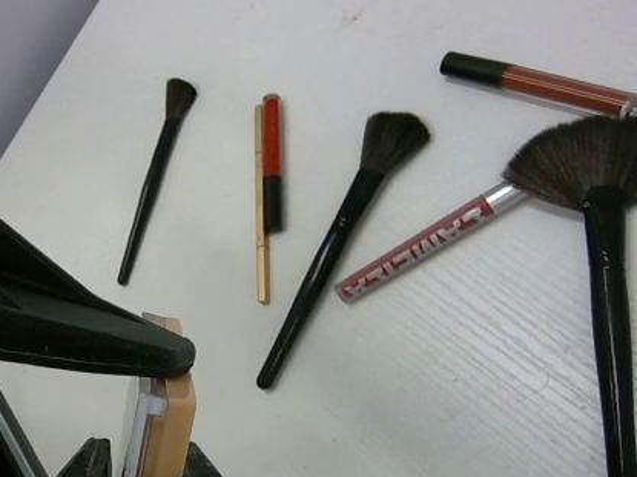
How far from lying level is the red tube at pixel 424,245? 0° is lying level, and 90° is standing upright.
1°
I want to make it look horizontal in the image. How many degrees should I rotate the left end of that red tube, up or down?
Turn it up by 31°
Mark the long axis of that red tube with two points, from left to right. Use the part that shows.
339,296 and 522,186
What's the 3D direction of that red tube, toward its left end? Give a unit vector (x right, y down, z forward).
[-0.83, 0.54, 0.15]
